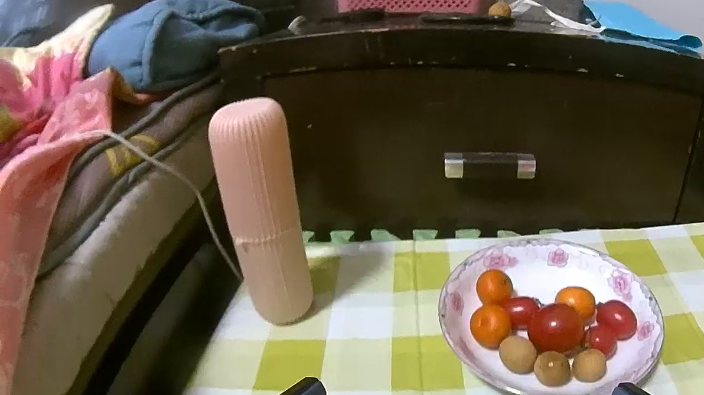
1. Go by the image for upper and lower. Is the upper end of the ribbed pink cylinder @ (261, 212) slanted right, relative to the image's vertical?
No.
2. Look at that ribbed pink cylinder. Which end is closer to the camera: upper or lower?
Upper.
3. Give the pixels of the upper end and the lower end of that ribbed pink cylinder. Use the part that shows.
(241, 100) and (289, 322)
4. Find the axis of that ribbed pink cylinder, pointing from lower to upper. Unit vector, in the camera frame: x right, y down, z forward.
x=-0.09, y=-0.89, z=-0.45
